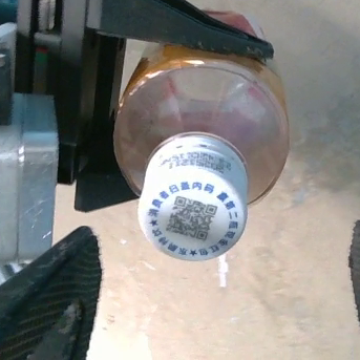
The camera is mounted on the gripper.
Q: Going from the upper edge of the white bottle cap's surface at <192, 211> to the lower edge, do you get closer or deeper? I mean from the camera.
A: Deeper
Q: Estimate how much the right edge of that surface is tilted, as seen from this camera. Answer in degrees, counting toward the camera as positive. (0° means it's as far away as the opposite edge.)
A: 6
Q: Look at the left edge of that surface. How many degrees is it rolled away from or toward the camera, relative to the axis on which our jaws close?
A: 1° away from the camera
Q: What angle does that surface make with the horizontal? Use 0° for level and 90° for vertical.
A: 52°
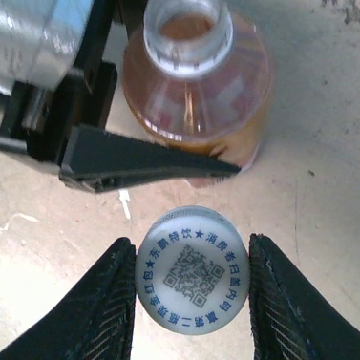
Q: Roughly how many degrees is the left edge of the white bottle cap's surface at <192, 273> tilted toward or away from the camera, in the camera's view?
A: 2° toward the camera
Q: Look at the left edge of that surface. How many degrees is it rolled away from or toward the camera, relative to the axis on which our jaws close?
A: 3° toward the camera
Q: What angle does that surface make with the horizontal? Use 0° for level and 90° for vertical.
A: 15°
